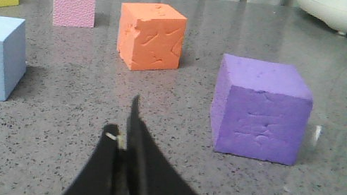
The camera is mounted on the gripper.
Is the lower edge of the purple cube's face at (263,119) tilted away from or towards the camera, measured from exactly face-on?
away

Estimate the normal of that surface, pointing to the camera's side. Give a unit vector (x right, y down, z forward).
[-0.04, 0.48, -0.88]

